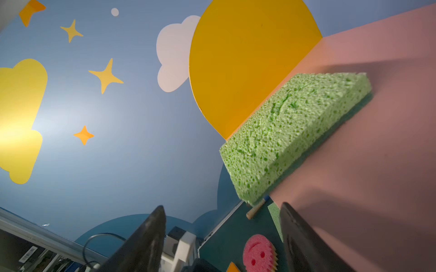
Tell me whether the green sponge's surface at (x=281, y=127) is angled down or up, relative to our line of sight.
Up

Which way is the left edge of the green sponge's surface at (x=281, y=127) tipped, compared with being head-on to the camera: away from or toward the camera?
Away

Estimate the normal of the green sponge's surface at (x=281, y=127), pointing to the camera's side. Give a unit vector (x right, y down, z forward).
[-0.66, -0.61, -0.43]

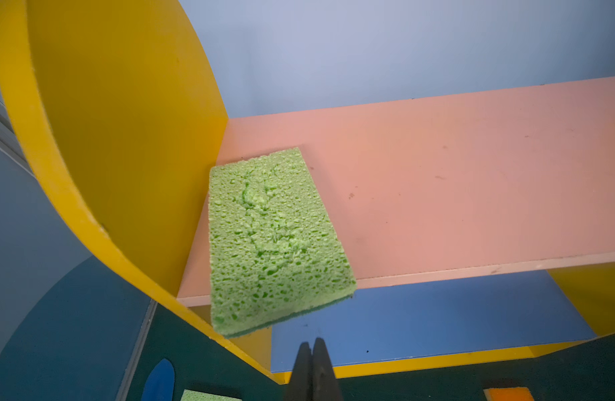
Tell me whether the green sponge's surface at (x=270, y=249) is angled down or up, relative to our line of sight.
Up

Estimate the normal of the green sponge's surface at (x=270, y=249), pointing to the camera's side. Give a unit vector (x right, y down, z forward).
[-0.05, -0.69, -0.72]

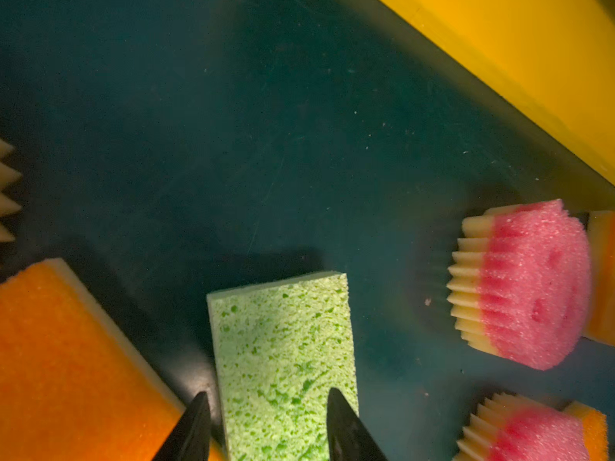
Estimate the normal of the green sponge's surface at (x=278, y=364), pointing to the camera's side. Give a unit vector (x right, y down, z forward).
[0.48, -0.04, -0.88]

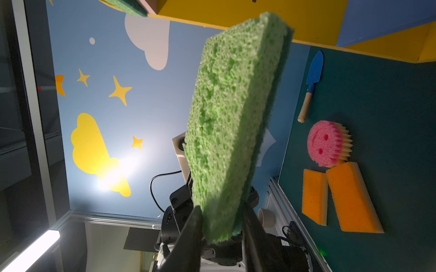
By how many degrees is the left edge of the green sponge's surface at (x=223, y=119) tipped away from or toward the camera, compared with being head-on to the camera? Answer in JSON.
{"direction": "away", "degrees": 58}

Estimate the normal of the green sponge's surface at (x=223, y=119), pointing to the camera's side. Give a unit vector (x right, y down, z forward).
[-0.86, -0.10, -0.51]

